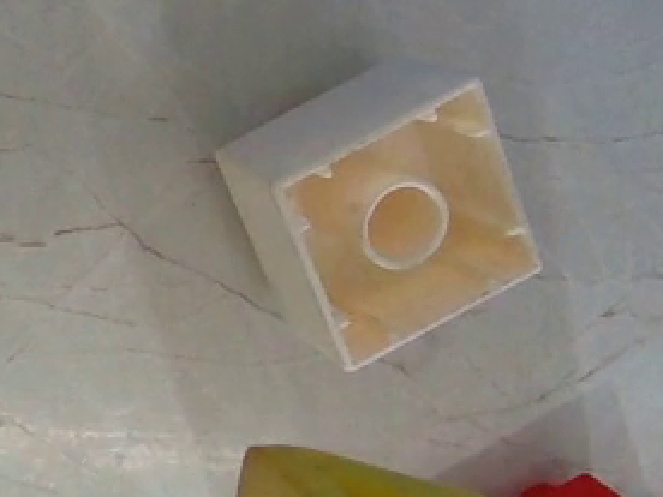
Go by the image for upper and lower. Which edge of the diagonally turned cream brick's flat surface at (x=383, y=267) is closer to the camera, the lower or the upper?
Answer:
Upper.
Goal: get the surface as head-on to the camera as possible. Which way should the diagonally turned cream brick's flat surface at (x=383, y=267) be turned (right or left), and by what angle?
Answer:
Turn it left by 29°.
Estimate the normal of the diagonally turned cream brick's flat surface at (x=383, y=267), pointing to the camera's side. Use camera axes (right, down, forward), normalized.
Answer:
(0.42, 0.27, -0.87)
